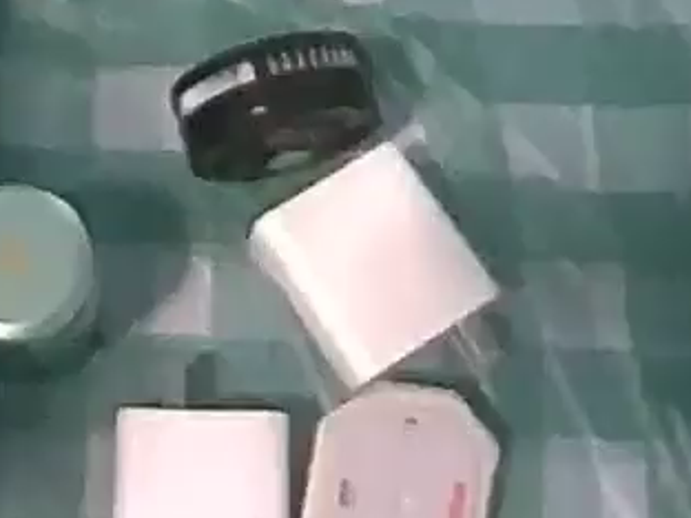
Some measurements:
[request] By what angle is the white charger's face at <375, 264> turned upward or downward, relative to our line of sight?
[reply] 13 degrees up
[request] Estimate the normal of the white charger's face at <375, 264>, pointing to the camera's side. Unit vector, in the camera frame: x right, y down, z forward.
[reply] [0.11, -0.23, -0.97]
